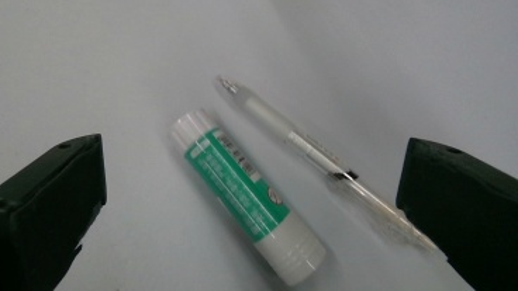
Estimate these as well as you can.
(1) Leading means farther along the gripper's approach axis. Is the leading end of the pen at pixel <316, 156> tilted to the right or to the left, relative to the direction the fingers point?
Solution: Left.
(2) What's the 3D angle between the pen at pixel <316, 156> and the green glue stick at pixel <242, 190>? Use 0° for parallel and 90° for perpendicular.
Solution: 9°.
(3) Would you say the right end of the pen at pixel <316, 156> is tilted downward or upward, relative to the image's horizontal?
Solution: Down.
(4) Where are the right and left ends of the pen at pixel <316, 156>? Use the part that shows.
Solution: <442, 259> and <219, 76>
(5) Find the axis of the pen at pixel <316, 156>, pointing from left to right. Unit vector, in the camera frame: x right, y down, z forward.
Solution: x=0.76, y=0.65, z=-0.04
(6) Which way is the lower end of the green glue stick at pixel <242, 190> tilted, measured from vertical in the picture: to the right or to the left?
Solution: Right.
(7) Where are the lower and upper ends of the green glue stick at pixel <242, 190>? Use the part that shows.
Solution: <311, 274> and <181, 117>
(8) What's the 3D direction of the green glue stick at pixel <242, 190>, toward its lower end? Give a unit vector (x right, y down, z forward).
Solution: x=0.65, y=0.76, z=-0.06
